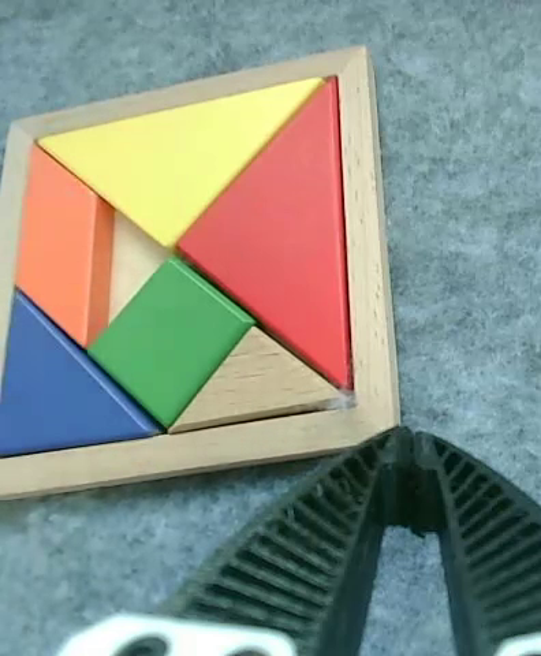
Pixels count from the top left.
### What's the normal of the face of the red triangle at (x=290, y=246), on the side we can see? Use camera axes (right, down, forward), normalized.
[-0.42, -0.30, -0.86]

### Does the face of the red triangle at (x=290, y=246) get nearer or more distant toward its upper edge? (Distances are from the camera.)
more distant

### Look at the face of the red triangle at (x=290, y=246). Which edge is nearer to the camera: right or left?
the right edge

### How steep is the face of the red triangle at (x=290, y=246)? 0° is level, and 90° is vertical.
1 deg

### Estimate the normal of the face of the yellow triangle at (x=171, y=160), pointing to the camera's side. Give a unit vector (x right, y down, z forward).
[-0.43, -0.32, -0.84]

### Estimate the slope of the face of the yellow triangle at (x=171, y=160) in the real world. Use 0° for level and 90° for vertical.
1 deg

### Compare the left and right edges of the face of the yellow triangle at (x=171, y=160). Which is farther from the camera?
the left edge

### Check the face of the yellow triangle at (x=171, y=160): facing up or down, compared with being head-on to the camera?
up

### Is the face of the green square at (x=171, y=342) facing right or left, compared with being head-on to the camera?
left

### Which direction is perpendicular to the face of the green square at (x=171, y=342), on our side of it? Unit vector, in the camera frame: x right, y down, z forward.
[-0.45, -0.28, -0.85]

